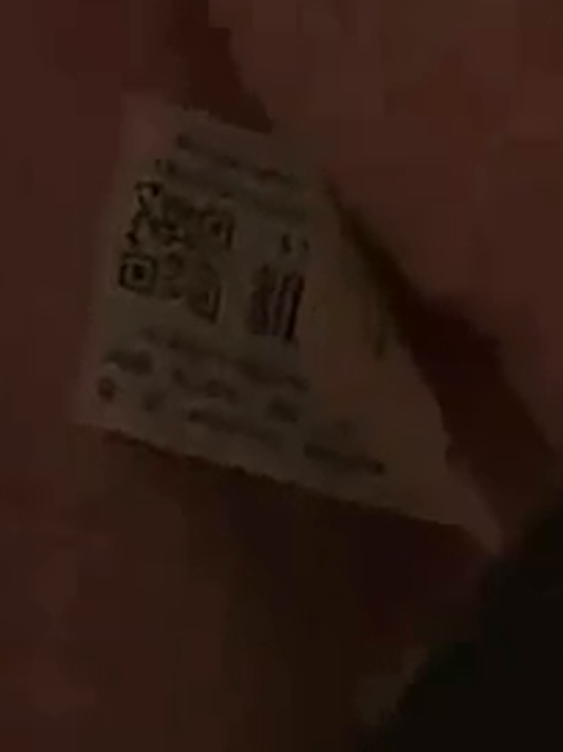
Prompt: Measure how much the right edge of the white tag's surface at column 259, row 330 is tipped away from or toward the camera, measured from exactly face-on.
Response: 33° away from the camera

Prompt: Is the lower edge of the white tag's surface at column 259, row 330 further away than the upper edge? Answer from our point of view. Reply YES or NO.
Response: NO

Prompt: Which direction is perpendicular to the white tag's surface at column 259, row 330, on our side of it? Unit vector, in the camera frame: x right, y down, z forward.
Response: (0.54, -0.12, -0.83)

